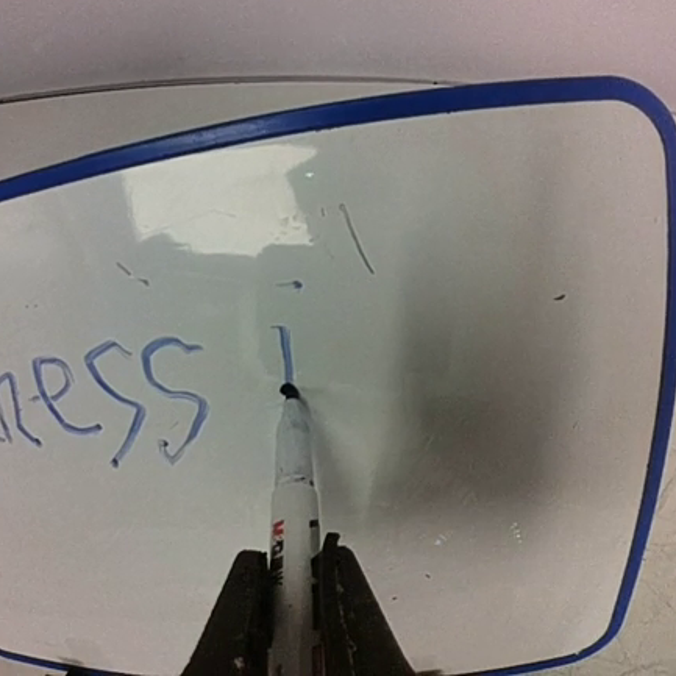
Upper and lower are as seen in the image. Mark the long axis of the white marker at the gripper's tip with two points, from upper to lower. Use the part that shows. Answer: (296,383) and (291,675)
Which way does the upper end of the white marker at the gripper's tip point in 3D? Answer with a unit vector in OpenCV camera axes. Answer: [-0.07, -0.31, 0.95]
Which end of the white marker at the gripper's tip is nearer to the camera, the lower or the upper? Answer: The lower end.
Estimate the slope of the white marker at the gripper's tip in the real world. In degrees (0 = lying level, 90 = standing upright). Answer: 37°.
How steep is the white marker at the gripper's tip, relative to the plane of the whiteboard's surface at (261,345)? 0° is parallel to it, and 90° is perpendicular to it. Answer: 84°.
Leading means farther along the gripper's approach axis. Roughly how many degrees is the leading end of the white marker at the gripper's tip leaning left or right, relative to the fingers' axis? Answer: Right by 1°.
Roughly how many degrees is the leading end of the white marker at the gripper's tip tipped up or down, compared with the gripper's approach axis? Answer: Down by 12°.
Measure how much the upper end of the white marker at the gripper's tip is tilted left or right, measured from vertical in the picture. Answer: Right by 1°.
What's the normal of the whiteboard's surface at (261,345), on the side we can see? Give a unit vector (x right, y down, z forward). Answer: [-0.02, 0.37, -0.93]
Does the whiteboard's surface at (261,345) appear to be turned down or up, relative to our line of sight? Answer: Down.
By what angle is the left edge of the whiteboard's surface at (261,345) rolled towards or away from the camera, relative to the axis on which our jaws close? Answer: Away from the camera by 6°.
